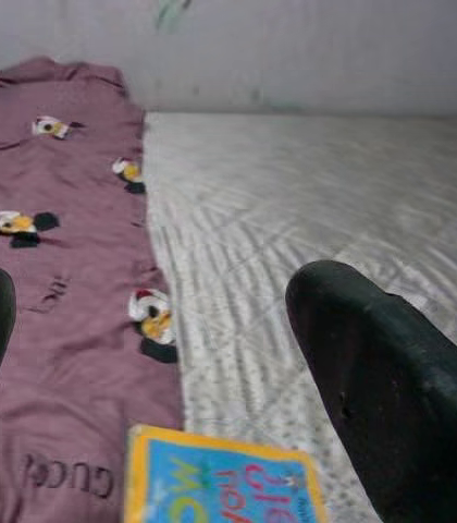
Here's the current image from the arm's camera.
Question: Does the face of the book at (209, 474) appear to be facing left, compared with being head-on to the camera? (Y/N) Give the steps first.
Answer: Normal (right, down, forward): x=0.32, y=-0.76, z=-0.57
Result: N

